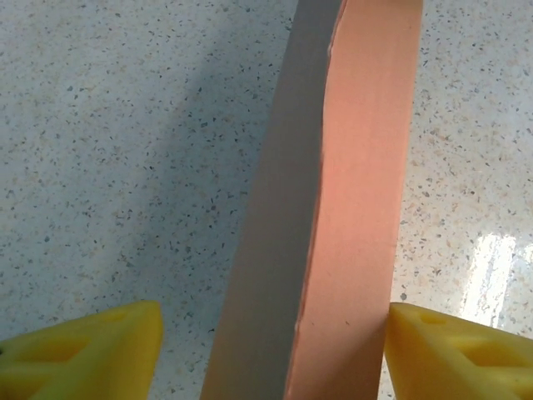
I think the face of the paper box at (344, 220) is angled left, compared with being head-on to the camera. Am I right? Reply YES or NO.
NO
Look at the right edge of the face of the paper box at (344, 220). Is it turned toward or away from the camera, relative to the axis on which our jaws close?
away
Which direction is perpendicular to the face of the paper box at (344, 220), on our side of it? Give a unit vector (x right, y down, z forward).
(0.28, -0.17, -0.95)
